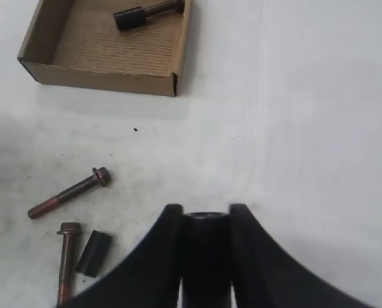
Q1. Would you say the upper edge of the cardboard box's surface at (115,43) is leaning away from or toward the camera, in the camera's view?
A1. away from the camera

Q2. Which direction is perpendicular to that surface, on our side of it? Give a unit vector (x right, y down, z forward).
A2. x=-0.01, y=-0.37, z=-0.93

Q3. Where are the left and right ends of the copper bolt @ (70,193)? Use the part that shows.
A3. (29,217) and (108,171)

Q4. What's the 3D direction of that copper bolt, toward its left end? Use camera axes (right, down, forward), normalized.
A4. x=-0.86, y=0.51, z=-0.09

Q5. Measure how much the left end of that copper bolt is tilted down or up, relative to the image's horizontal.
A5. down by 30°

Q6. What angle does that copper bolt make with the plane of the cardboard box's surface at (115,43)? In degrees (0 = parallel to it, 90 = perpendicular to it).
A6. 6°

